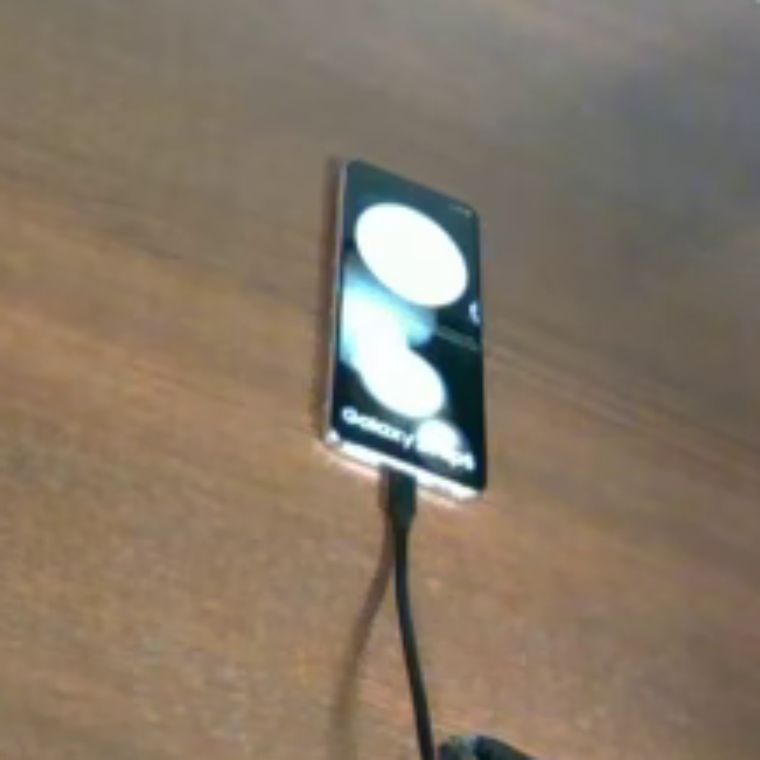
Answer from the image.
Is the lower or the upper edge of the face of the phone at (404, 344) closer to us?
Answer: Lower
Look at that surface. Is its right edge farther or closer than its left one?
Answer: Farther
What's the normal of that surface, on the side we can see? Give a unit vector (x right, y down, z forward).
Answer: (0.54, -0.51, -0.67)
